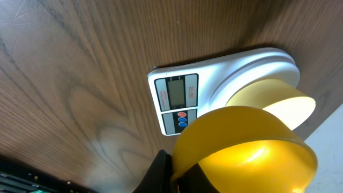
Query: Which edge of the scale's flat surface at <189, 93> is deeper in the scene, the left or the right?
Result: The right edge
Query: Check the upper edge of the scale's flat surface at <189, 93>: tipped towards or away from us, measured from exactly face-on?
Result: Towards us
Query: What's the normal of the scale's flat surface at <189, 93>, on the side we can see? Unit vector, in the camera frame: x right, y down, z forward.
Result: [0.13, 0.74, -0.65]
